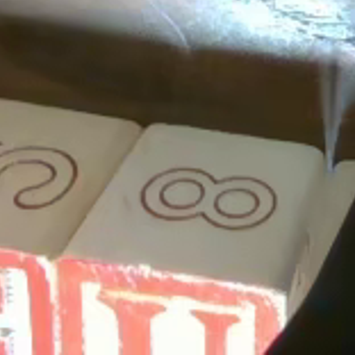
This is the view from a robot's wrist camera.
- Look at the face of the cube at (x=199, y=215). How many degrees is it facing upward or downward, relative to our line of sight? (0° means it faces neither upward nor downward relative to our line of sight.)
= 47° up
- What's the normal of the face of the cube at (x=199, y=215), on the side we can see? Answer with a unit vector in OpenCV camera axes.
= (-0.04, -0.77, -0.64)
